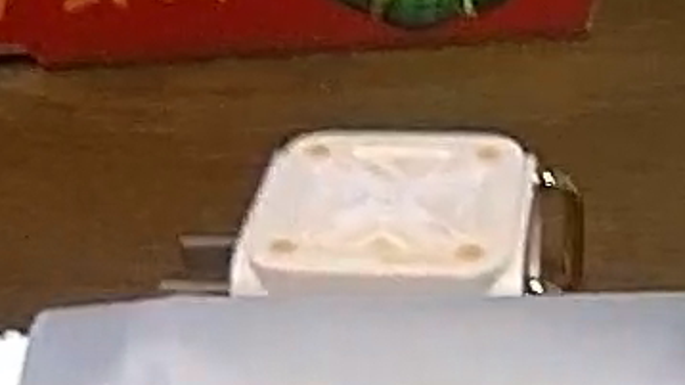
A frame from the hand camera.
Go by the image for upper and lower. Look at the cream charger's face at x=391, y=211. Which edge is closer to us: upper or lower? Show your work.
Normal (right, down, forward): [-0.09, -0.84, -0.54]
Result: The lower edge
